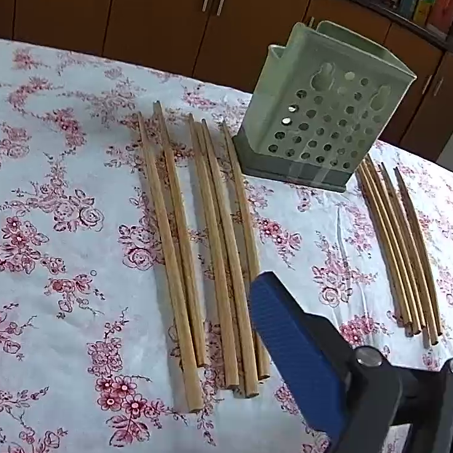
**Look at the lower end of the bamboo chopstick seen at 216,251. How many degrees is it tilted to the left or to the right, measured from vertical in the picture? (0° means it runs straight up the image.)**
8 degrees right

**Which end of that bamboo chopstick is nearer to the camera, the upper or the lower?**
lower

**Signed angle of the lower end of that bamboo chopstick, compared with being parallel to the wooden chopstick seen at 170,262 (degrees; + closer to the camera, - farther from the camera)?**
4

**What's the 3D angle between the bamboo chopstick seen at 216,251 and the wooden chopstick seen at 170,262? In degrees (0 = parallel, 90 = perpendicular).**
7 degrees

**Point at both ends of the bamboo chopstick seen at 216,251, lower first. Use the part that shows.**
231,388 and 191,115

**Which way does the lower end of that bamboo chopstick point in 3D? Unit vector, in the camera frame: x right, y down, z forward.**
[0.15, 0.75, -0.65]

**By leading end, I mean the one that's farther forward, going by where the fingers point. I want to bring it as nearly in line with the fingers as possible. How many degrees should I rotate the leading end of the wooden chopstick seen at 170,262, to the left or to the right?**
turn it 2 degrees right

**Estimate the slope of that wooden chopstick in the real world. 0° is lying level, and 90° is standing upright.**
0 degrees

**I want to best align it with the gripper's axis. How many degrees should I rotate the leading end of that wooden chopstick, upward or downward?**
turn it 26 degrees down

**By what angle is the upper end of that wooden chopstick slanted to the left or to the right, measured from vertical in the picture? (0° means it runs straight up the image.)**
11 degrees left

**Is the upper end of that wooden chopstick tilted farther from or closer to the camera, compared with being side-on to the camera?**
farther

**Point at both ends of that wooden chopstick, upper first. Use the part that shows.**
138,112 and 196,411

